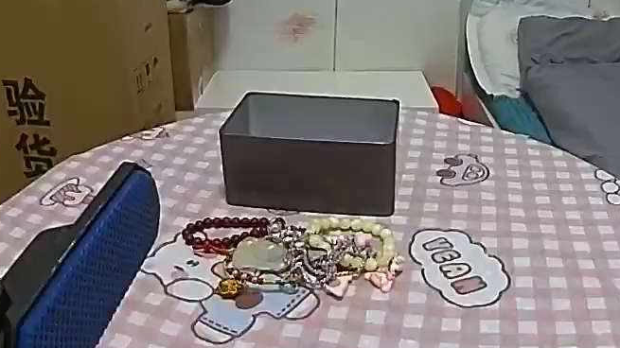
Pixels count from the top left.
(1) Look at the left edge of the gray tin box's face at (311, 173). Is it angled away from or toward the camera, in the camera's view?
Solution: Away.
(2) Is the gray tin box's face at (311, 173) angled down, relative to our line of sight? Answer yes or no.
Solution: Yes.
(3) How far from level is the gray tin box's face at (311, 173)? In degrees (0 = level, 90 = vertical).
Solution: 89 deg.
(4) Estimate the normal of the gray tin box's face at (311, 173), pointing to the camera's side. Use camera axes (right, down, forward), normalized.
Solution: [-0.16, 0.47, -0.87]
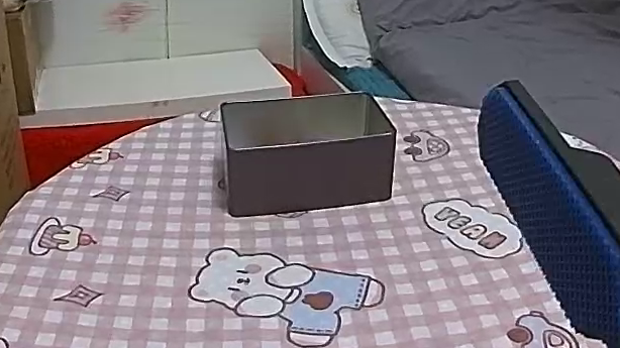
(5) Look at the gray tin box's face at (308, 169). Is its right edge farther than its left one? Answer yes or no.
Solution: Yes.
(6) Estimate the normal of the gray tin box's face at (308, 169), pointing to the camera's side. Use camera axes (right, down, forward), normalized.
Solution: [0.21, 0.49, -0.84]
